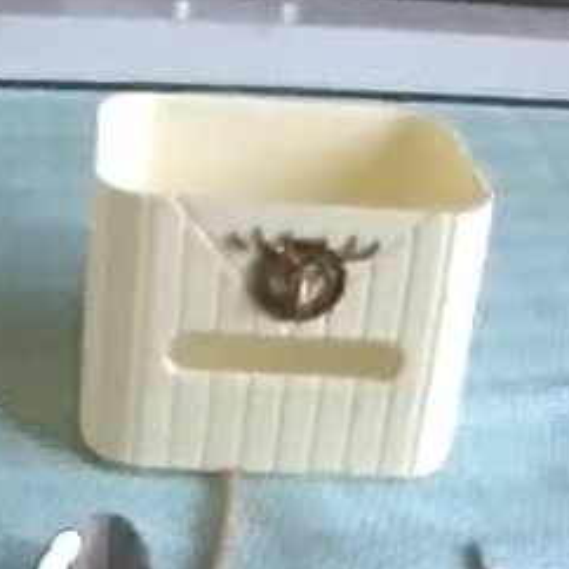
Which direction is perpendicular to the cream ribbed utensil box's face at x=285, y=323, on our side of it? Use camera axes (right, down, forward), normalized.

(0.10, 0.45, -0.89)

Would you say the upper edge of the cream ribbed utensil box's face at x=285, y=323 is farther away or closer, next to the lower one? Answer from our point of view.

closer

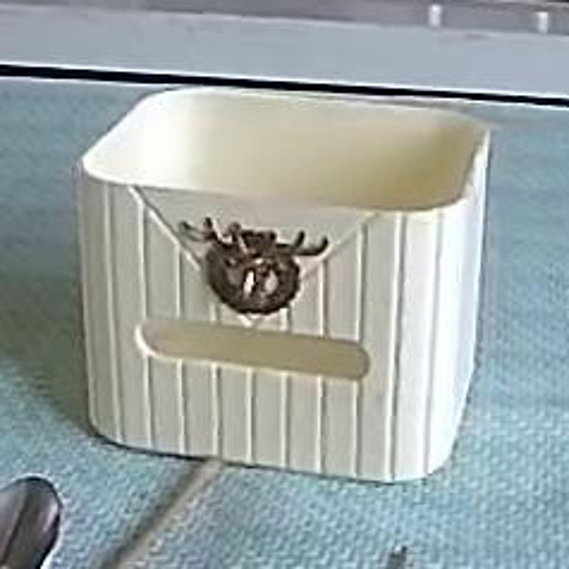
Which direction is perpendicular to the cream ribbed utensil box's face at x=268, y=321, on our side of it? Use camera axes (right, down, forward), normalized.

(-0.23, 0.44, -0.87)

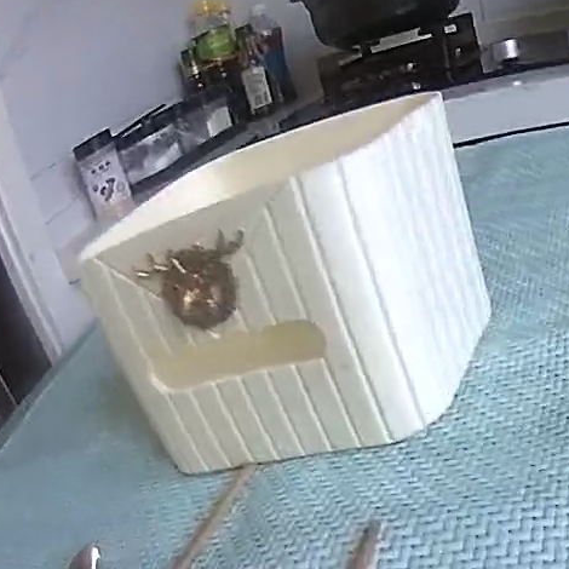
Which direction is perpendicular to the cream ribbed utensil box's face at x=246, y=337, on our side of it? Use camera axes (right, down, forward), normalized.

(-0.40, 0.47, -0.79)

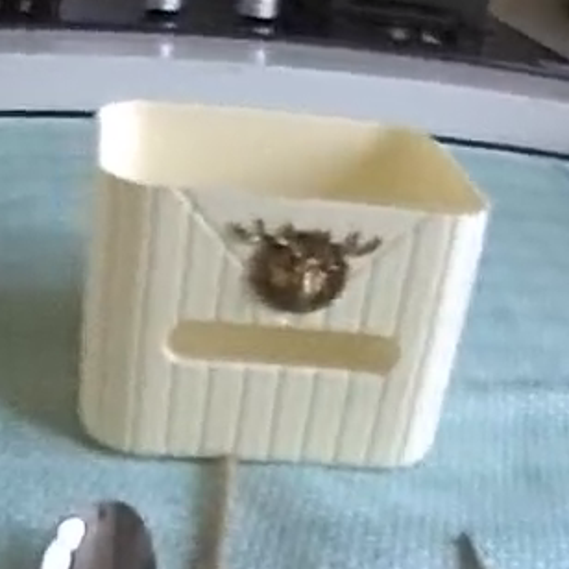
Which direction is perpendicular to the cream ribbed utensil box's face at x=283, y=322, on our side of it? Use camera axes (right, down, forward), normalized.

(0.13, 0.44, -0.89)

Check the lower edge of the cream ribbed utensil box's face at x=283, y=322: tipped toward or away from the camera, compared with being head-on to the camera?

away

